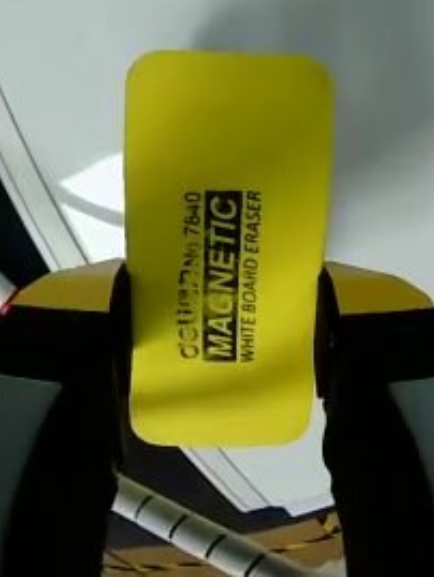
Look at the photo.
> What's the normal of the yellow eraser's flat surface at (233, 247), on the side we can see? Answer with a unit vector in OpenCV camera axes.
(-0.01, 0.38, -0.92)
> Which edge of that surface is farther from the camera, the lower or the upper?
Lower
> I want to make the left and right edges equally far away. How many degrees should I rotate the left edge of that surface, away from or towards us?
Turn it away from us by 2°
